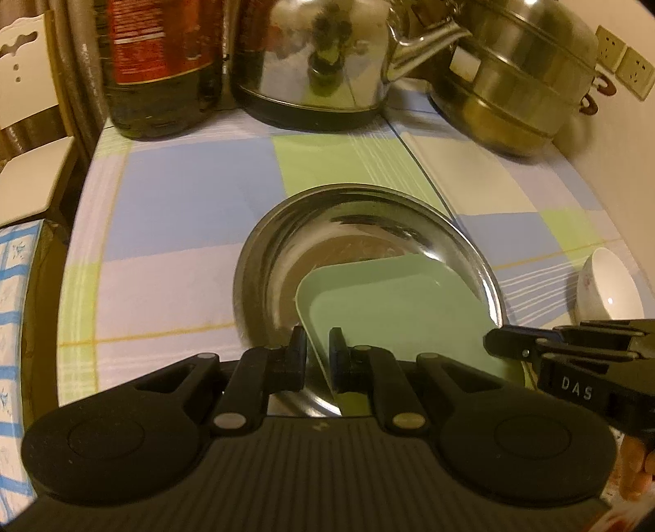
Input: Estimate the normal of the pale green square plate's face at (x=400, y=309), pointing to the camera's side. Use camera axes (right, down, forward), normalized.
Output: x=0.17, y=-0.49, z=-0.86
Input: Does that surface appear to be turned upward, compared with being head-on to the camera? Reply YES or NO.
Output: YES
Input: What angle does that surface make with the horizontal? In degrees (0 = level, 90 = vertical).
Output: 2°
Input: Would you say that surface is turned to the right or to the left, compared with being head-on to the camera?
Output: right
